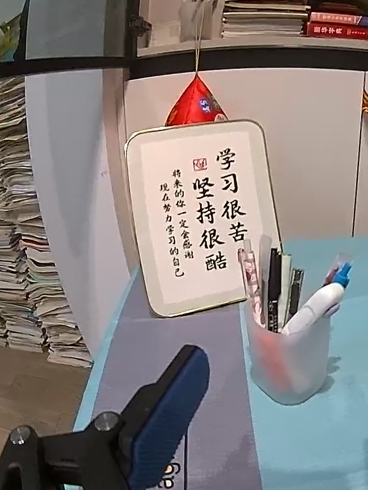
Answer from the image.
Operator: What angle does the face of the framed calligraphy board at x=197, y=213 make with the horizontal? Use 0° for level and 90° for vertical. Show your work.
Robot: Normal (right, down, forward): [0.05, -0.01, -1.00]
Up: [-0.14, -0.90, -0.42]
Result: 65°.
